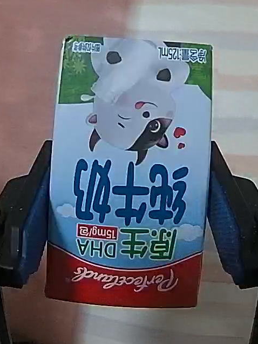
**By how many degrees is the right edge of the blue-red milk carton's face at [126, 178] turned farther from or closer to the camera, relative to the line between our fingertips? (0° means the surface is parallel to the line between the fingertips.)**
Farther from the camera by 1 deg.

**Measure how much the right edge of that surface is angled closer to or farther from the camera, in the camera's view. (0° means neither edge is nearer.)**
Farther from the camera by 1 deg.

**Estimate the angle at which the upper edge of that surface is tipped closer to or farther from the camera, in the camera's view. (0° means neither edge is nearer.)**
Closer to the camera by 4 deg.

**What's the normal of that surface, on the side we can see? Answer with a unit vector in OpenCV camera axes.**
[0.02, 0.06, -1.00]

